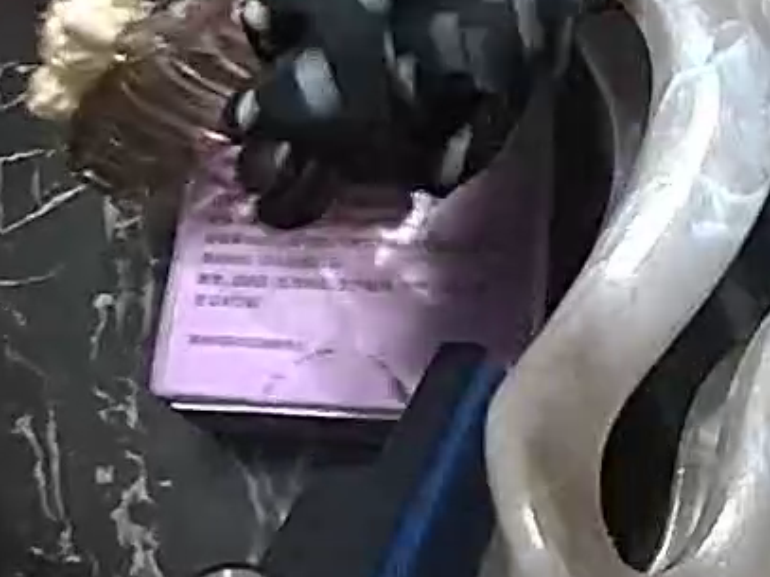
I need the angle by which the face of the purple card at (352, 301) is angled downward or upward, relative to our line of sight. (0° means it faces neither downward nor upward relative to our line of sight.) 22 degrees up
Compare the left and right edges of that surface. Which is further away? Left
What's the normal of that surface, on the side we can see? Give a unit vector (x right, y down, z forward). (-0.23, -0.37, -0.90)
